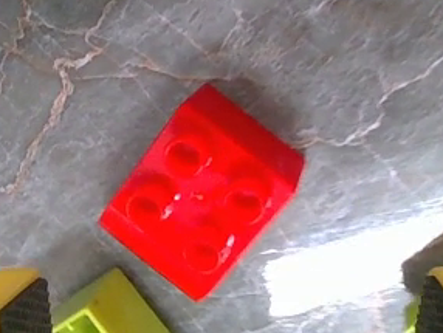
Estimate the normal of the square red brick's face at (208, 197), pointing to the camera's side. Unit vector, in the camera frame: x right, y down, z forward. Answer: x=-0.26, y=0.36, z=-0.90
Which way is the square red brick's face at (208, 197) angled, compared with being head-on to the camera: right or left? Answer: Left
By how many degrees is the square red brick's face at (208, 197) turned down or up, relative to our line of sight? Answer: 25° down
